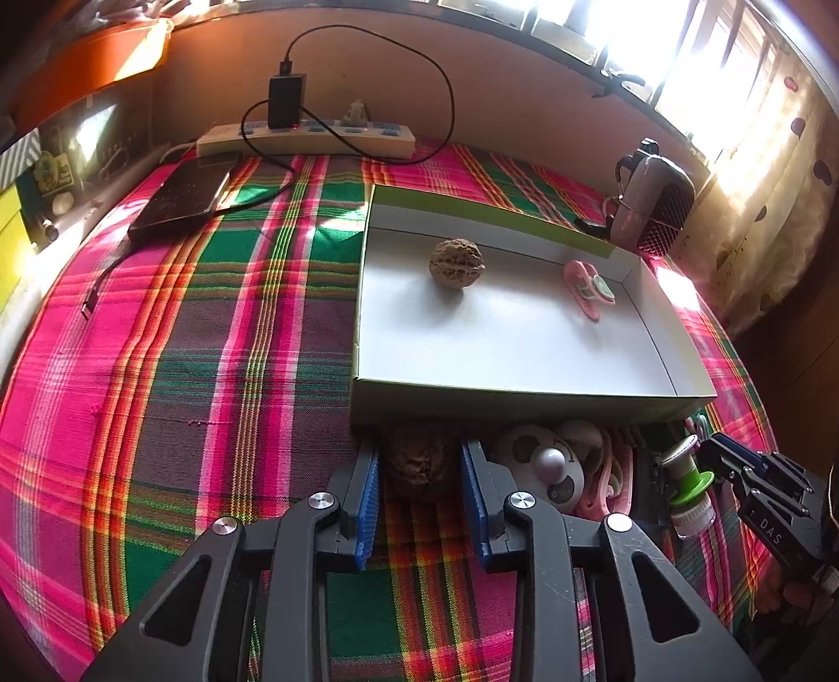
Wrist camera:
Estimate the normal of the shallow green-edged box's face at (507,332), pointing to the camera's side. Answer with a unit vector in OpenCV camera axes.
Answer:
(0.23, -0.59, -0.77)
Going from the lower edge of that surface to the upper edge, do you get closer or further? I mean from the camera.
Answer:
further
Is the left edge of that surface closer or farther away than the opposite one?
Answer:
closer
